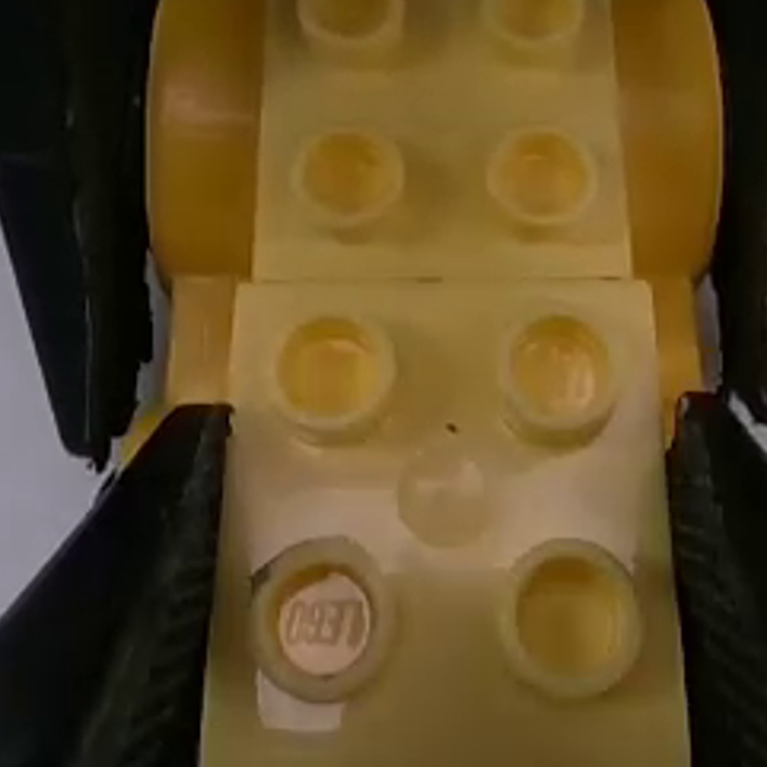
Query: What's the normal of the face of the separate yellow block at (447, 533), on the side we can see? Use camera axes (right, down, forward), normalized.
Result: x=-0.01, y=-0.24, z=-0.97
